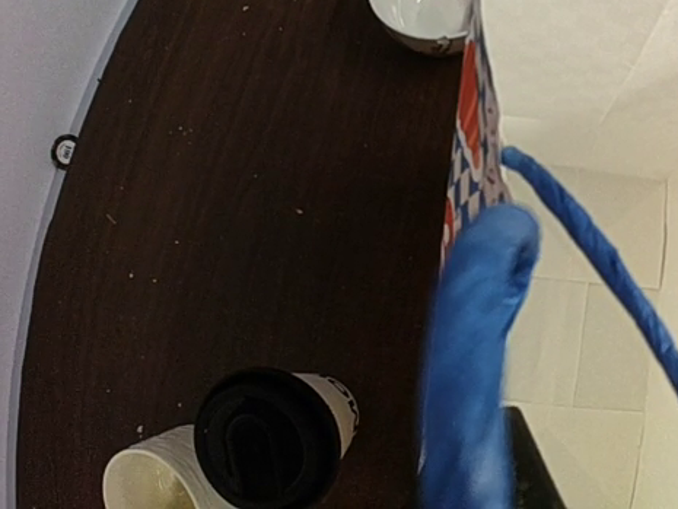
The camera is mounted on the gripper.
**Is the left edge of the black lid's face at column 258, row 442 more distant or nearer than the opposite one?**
more distant

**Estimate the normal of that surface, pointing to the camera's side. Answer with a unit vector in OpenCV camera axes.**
(-0.26, -0.17, -0.95)

